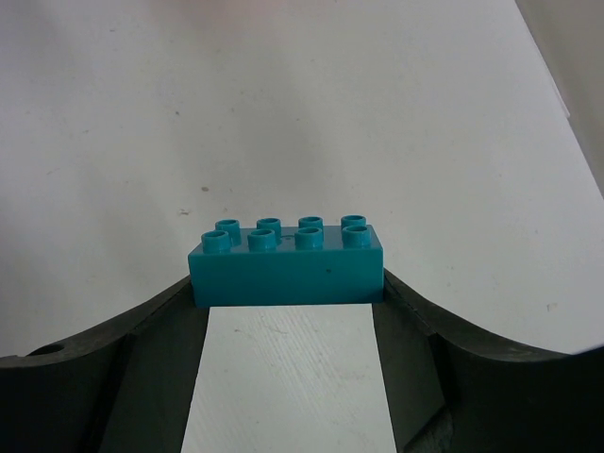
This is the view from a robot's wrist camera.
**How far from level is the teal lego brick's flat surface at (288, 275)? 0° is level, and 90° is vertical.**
33 deg

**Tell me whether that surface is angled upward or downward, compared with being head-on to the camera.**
downward

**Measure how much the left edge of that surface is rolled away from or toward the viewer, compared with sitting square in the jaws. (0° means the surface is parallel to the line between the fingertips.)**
3 deg away from the viewer

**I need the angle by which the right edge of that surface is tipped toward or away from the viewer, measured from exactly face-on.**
6 deg toward the viewer

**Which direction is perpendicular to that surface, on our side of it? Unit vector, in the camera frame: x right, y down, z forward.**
(-0.07, 0.27, -0.96)

